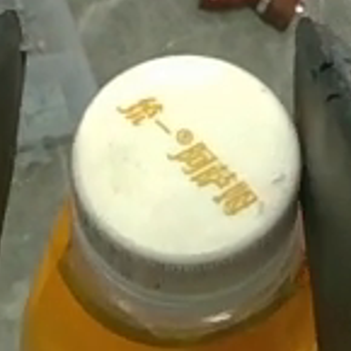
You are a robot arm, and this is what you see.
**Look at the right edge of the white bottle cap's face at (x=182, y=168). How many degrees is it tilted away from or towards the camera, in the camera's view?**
1° away

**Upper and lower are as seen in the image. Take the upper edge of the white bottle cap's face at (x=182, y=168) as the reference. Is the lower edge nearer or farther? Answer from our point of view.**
nearer

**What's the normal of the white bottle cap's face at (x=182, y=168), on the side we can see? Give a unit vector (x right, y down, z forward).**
(0.01, -0.32, -0.95)

